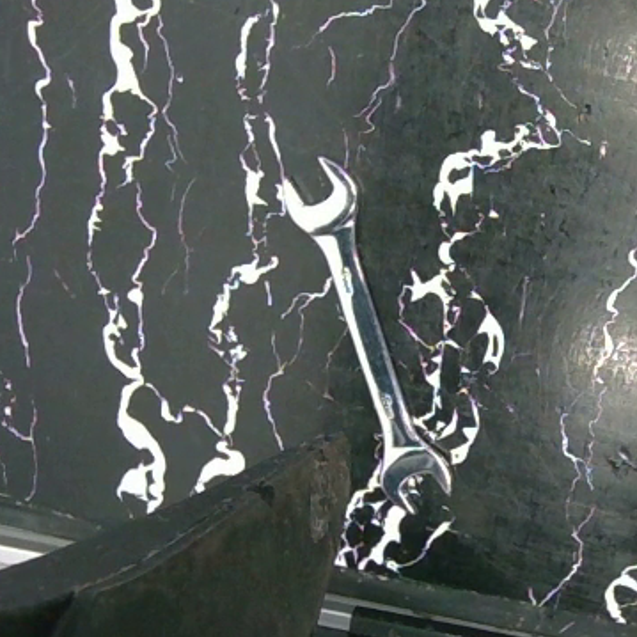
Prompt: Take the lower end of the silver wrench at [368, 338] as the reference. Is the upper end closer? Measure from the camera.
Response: Yes.

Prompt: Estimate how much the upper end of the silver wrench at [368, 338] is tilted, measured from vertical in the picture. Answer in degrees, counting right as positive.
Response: -18

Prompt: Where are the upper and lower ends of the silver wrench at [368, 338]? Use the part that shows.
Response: [310, 161] and [424, 507]

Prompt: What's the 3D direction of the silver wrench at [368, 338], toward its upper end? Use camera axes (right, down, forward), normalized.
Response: (-0.30, -0.94, -0.12)

